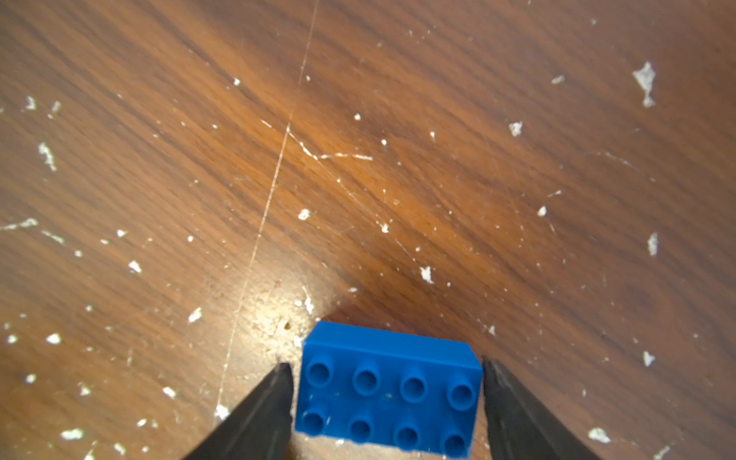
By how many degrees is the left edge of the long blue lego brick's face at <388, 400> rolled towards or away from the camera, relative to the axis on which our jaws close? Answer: 1° towards.
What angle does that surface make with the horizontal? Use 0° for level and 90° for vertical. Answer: 4°.
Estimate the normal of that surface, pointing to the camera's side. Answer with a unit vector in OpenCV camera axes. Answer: [-0.03, -0.03, -1.00]
